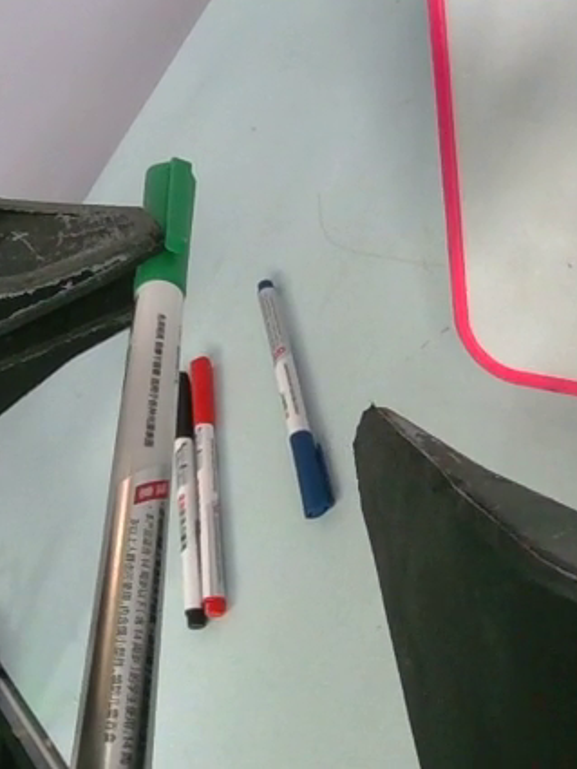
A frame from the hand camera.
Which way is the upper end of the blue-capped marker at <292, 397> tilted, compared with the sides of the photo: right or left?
Left
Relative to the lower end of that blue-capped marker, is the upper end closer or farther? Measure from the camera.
Farther
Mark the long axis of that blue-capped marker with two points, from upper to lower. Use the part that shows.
<262, 280> and <322, 516>
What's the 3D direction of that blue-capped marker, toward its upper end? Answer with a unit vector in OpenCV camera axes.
x=-0.20, y=-0.80, z=0.57
